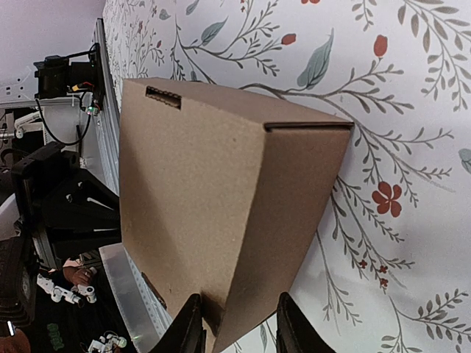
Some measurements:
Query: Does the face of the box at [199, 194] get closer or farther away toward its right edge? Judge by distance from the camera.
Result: Closer.
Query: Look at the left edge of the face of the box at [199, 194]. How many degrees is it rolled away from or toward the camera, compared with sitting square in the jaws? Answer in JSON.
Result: {"direction": "away", "degrees": 45}
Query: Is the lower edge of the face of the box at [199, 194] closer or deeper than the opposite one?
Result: Deeper.
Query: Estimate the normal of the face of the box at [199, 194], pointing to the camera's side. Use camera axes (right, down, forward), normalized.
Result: [-0.71, 0.14, -0.69]
